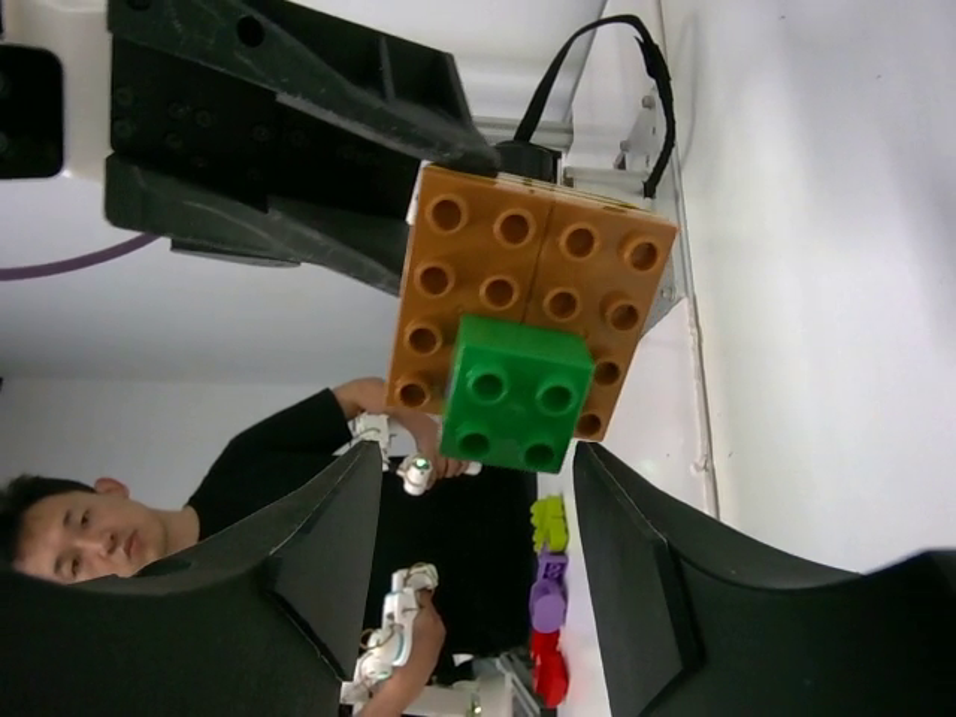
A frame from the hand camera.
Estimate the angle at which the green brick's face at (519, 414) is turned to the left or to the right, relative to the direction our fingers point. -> 4 deg left
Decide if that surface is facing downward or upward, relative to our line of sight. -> down
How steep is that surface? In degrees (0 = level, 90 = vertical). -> 82 deg
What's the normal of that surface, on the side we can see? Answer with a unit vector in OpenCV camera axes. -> x=-0.07, y=0.42, z=-0.90
